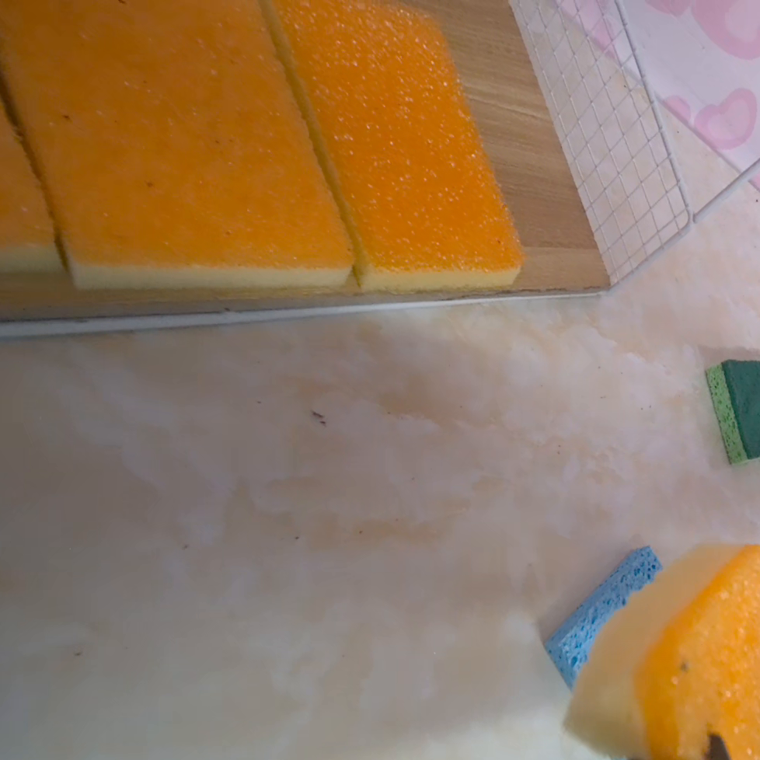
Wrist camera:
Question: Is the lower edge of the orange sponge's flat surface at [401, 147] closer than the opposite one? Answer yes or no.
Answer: yes

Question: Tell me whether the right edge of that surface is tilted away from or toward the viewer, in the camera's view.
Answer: away

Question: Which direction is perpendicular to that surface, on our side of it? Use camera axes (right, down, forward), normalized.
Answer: (0.31, -0.35, -0.89)

